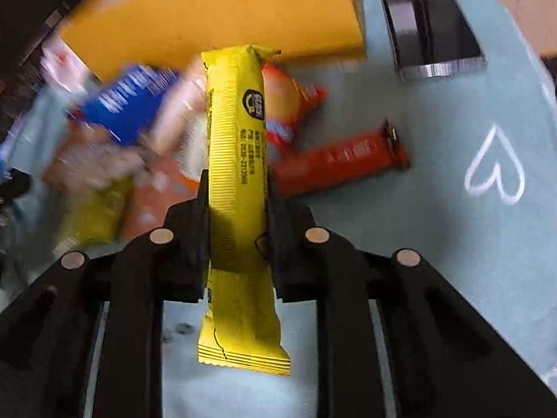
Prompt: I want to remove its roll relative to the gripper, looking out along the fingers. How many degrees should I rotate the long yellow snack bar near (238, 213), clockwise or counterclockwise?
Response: Turn it 2 deg clockwise.

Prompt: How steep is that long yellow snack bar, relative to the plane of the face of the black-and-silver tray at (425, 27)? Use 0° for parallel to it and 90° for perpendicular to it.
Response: 24 deg.

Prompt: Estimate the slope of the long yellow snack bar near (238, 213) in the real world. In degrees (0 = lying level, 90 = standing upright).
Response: 23 deg.

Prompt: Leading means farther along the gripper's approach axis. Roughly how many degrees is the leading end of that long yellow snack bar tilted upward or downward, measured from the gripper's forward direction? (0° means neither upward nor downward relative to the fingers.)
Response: 56 deg upward.

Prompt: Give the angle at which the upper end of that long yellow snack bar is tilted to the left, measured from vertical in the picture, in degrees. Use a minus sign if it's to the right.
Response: 2

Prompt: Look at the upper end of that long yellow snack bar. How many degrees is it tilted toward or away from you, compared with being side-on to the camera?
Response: 3 deg toward me.

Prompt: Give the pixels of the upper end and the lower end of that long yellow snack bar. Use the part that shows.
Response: (234, 44) and (243, 378)

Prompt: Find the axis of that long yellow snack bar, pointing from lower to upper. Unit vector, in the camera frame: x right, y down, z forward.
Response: (-0.05, -1.00, -0.03)

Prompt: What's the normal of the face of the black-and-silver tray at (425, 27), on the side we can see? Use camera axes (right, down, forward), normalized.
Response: (-0.37, -0.36, -0.86)

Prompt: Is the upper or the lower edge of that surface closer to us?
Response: The lower edge.

